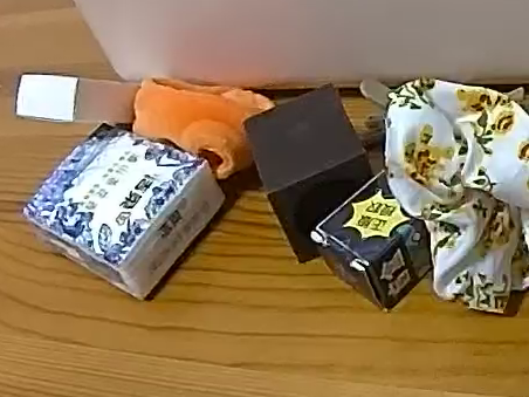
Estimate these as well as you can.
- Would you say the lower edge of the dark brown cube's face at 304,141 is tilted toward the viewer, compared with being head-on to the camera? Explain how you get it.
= Normal (right, down, forward): [-0.33, -0.68, -0.65]
Result: Yes.
